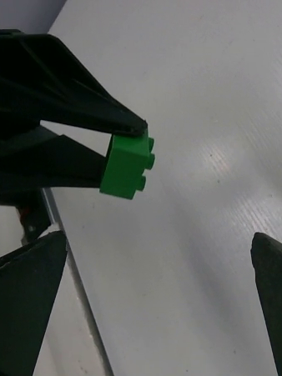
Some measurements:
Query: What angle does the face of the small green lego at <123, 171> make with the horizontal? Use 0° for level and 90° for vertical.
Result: 61 degrees
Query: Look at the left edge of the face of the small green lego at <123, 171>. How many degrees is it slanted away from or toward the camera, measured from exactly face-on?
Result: 0 degrees
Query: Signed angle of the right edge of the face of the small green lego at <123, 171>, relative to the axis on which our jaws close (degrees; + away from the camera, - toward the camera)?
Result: 7
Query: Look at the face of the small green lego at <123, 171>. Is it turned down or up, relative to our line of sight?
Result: down
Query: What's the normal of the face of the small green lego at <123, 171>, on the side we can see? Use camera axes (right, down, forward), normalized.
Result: x=0.04, y=0.59, z=-0.81
